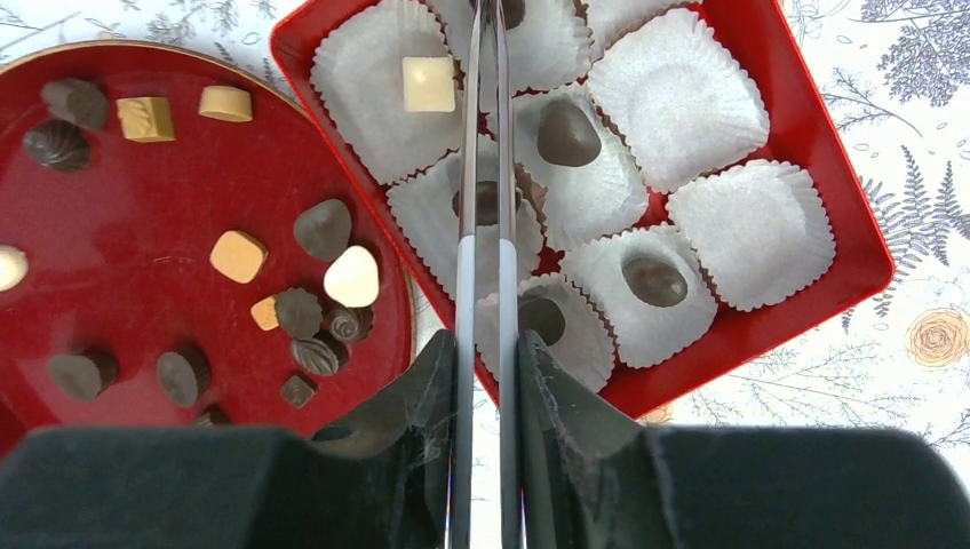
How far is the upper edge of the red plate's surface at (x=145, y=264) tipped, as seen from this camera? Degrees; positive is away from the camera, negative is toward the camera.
-13

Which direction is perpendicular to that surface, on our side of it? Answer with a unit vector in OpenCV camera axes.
[-0.05, 0.20, -0.98]

